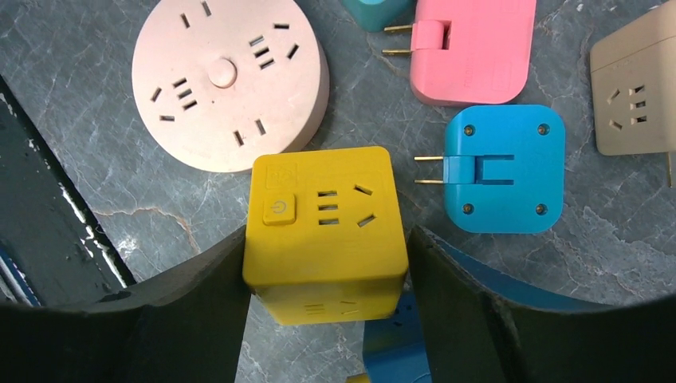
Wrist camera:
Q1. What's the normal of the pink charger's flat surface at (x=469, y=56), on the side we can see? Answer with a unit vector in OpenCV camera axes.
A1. x=-0.11, y=0.05, z=-0.99

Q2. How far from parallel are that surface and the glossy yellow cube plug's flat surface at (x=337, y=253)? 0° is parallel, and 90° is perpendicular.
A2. 30 deg

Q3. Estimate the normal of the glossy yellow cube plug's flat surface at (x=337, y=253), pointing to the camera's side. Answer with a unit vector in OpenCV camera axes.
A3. x=-0.06, y=-0.45, z=-0.89

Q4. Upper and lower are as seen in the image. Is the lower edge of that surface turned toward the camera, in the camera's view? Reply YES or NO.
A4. YES

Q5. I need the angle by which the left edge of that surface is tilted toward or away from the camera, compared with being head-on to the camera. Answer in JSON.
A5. {"direction": "away", "degrees": 4}

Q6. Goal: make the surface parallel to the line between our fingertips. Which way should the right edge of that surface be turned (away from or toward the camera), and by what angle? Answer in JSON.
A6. {"turn": "away", "degrees": 4}

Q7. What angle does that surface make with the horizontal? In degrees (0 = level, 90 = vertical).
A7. 30 deg

